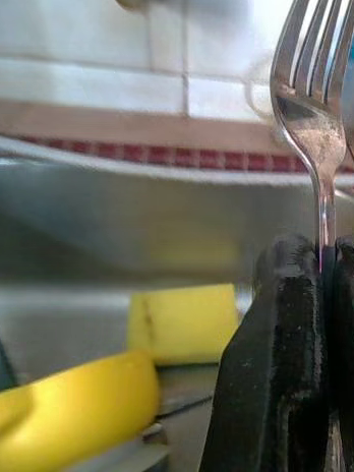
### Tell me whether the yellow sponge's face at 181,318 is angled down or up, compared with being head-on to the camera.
Up.

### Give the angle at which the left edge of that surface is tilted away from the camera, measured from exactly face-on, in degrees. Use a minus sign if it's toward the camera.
6

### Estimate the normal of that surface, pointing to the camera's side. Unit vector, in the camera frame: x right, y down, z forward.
[-0.09, -0.60, -0.80]

